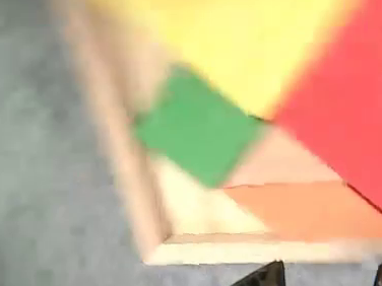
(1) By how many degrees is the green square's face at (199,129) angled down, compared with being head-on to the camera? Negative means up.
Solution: 18
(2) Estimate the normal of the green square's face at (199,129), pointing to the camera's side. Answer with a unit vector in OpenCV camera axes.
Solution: (-0.25, 0.33, -0.91)
